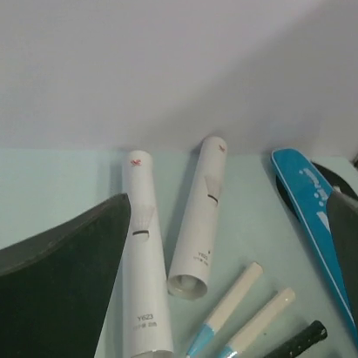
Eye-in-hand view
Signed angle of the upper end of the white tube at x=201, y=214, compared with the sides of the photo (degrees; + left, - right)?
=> -12
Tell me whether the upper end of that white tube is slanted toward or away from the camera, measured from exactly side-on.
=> away
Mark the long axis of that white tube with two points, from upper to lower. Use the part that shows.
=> x=217, y=137 and x=184, y=298
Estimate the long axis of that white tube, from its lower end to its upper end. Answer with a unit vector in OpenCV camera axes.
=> [0.19, -0.61, 0.77]
